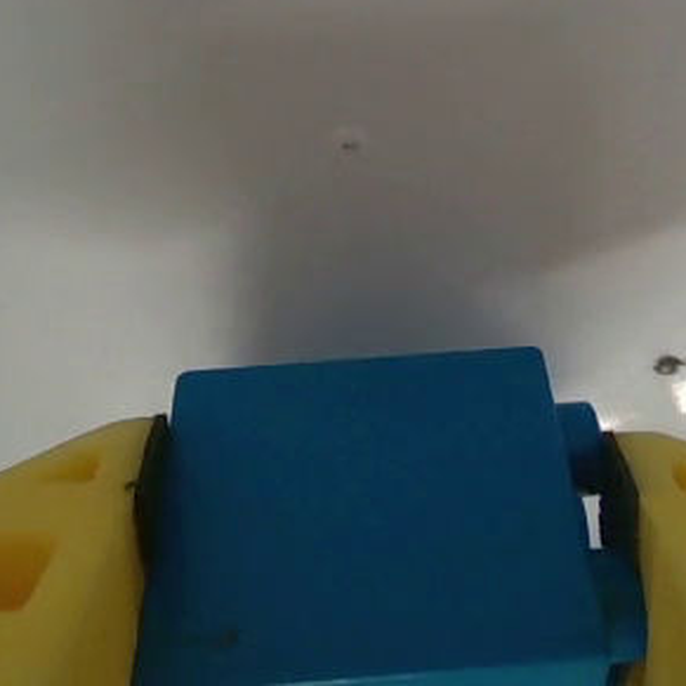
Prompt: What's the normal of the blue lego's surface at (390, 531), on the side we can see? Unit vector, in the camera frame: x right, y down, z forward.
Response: x=-0.08, y=-0.53, z=-0.84

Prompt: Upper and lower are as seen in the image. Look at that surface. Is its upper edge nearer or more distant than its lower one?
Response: More distant

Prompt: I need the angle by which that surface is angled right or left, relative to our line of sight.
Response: 3 degrees left

